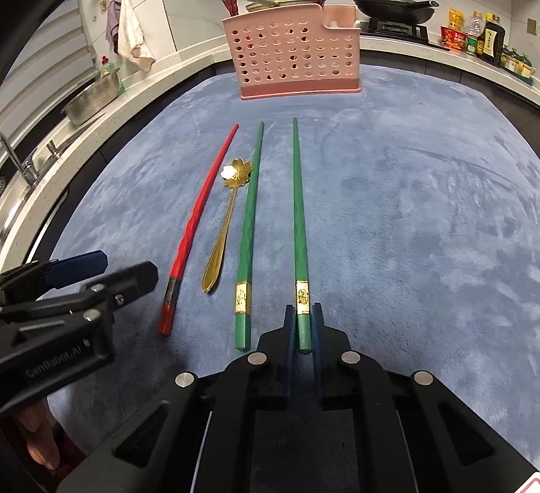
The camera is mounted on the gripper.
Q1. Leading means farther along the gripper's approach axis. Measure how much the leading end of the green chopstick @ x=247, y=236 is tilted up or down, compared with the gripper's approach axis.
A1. 43 deg up

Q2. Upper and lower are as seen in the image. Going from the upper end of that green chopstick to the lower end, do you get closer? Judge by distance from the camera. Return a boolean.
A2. true

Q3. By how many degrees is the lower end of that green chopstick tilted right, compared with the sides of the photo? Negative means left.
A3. -5

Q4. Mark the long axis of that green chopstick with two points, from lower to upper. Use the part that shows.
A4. x=242, y=351 and x=262, y=121

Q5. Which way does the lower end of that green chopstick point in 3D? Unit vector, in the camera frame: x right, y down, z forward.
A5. (-0.01, 0.83, -0.56)

